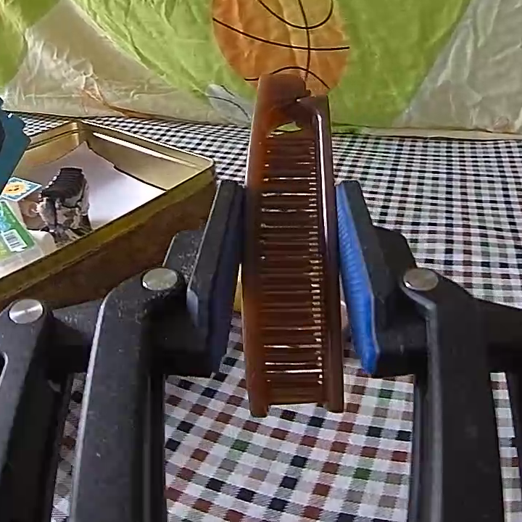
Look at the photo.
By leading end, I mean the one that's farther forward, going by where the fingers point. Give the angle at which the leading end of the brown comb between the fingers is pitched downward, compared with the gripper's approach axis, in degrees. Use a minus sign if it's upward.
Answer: -38
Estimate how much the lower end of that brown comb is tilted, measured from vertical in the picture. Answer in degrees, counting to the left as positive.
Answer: 0
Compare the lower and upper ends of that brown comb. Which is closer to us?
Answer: Lower.
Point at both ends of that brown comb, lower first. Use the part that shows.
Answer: 291,416 and 291,74
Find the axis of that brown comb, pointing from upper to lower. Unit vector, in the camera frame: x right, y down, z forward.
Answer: (-0.03, 0.97, -0.23)
